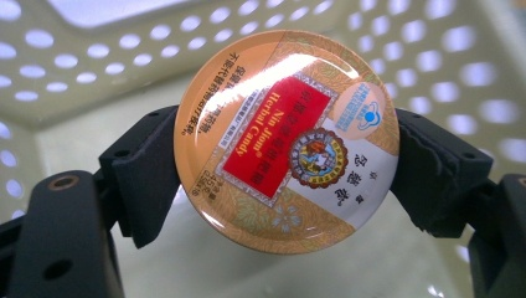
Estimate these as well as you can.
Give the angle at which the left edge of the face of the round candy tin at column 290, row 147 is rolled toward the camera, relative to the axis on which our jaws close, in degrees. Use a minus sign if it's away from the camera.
-1
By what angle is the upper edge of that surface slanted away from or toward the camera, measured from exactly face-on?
4° away from the camera.
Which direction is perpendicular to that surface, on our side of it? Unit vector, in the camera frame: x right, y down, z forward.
(-0.02, -0.07, -1.00)
